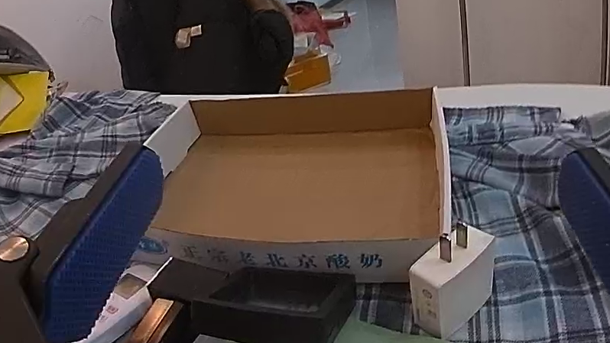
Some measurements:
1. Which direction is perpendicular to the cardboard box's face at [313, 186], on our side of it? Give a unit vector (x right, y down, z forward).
(-0.17, -0.80, -0.58)
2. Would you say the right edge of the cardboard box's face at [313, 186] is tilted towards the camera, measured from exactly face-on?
yes
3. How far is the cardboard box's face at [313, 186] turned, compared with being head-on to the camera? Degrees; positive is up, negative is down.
52
